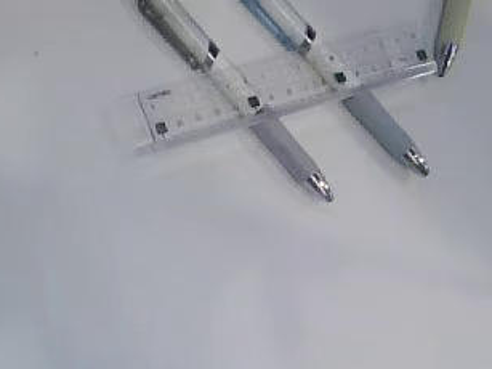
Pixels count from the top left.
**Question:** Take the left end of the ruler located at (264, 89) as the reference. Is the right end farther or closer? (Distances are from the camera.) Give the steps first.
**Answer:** Ends: right (432, 38); left (118, 133)
Axis, left to right (right, down, forward): [0.80, -0.25, 0.54]
Result: farther

